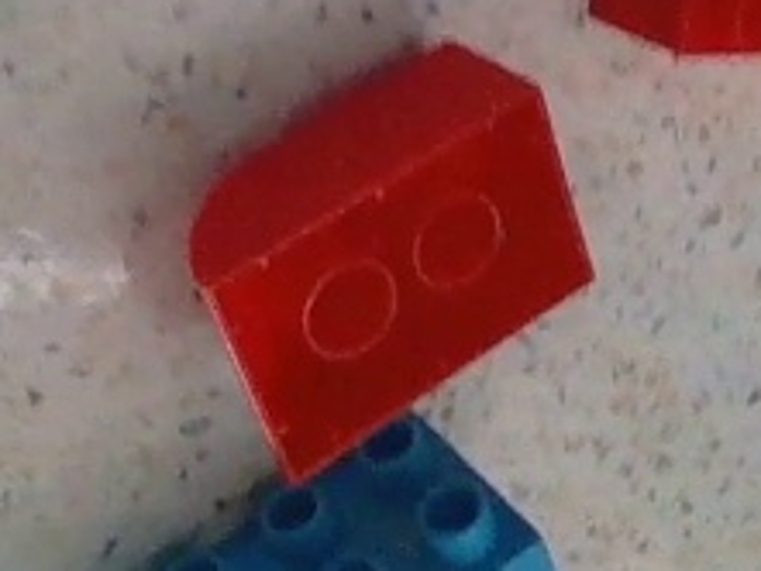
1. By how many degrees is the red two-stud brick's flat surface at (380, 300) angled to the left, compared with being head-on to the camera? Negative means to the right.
-33
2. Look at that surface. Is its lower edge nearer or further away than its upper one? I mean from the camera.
further away
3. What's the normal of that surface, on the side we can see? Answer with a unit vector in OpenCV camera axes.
x=0.51, y=0.39, z=-0.77
